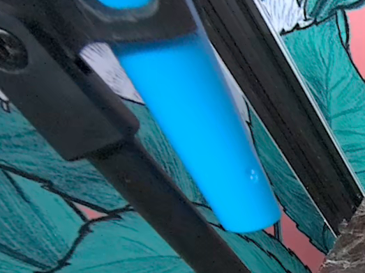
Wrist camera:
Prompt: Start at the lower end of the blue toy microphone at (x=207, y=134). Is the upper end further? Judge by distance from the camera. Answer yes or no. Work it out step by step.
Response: Ends: upper (x=142, y=15); lower (x=259, y=229)
Axis, lower to upper (right, down, forward): (-0.36, -0.85, -0.38)
Result: no

